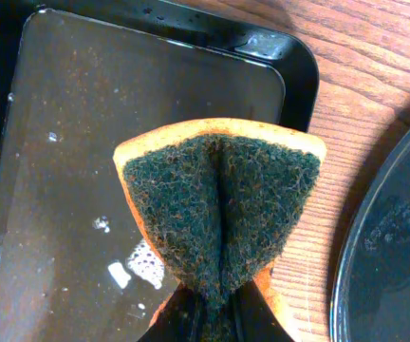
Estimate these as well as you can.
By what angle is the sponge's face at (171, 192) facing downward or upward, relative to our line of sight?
0°
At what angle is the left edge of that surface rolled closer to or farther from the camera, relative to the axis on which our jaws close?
closer by 4°
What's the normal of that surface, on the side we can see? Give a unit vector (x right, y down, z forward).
(0.03, -0.07, -1.00)
